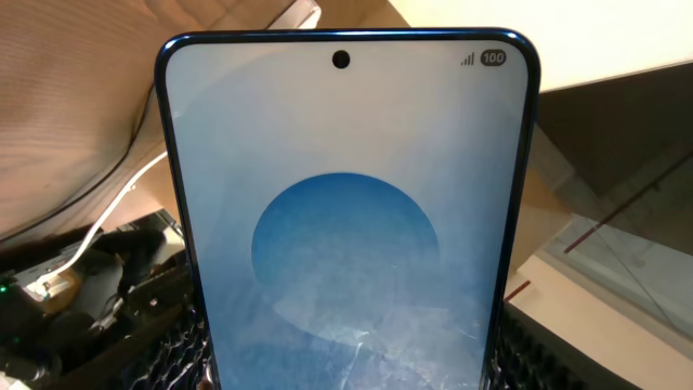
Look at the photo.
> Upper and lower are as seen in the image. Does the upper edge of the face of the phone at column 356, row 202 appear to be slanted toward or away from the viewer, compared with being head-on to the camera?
toward the viewer
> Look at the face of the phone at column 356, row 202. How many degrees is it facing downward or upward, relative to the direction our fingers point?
7 deg upward
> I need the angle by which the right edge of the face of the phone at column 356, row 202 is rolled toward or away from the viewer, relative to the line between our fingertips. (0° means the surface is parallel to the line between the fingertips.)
2 deg toward the viewer
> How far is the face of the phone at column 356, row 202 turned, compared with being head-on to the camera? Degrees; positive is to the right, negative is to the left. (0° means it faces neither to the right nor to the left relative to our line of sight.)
-1
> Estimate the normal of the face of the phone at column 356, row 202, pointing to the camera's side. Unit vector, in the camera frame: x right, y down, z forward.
[-0.05, 0.32, -0.95]
